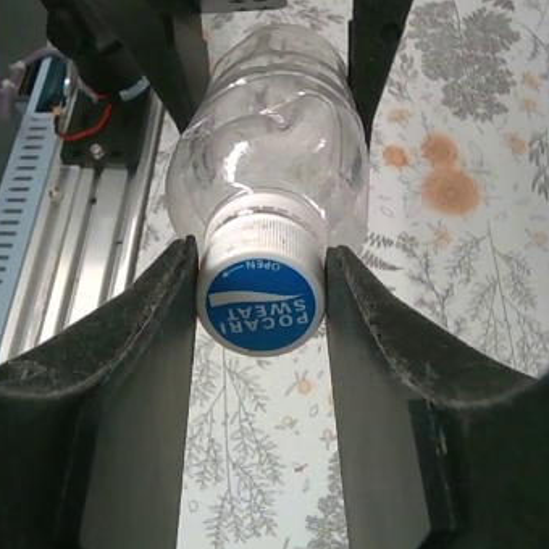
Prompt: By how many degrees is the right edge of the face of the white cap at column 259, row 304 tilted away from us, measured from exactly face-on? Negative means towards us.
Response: -2

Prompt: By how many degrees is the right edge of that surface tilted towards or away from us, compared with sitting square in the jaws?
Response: 1 degree towards us

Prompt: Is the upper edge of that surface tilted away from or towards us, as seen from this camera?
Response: towards us

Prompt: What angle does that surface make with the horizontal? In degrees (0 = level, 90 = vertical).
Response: 53 degrees

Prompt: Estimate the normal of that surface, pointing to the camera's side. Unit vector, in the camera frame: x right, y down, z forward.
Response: [-0.01, 0.50, -0.87]

